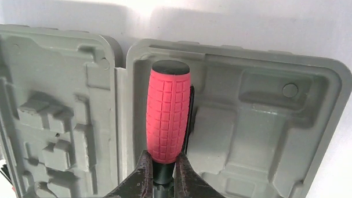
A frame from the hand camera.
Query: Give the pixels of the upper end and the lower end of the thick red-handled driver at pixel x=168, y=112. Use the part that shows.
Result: x=172, y=60 and x=163, y=163
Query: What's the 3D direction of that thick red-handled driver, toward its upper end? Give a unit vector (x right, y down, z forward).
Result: x=0.10, y=-0.94, z=-0.34
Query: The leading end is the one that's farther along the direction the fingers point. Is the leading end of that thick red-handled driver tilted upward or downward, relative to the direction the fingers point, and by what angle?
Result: 67 degrees upward
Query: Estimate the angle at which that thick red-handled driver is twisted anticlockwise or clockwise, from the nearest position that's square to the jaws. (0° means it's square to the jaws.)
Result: 5 degrees clockwise
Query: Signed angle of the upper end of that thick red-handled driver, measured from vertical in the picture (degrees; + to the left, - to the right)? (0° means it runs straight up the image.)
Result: -5
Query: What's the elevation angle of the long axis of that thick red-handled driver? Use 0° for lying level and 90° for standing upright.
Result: 6 degrees
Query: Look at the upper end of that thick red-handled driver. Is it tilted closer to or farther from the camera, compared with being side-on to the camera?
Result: closer to the camera
